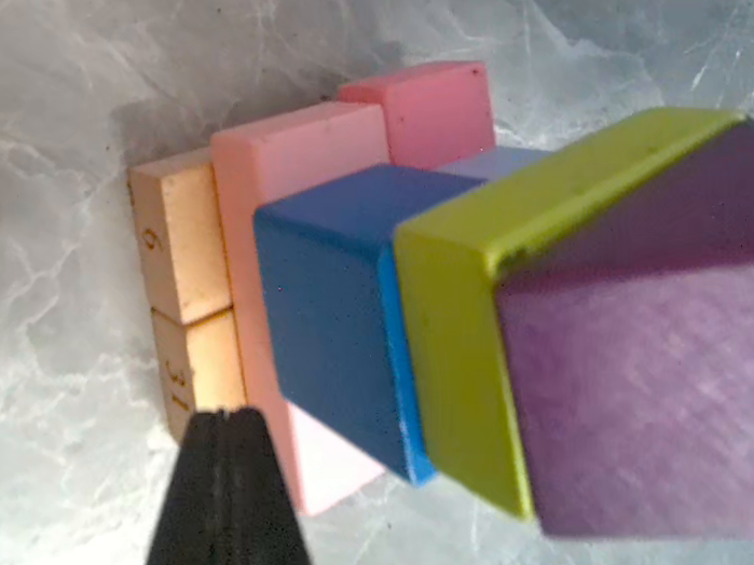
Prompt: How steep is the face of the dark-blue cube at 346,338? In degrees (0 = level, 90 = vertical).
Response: 88 degrees

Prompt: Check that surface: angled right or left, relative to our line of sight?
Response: Left

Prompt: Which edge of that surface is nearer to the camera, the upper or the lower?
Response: Upper

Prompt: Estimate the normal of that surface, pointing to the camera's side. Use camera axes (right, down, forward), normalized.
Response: (-0.76, 0.32, -0.57)

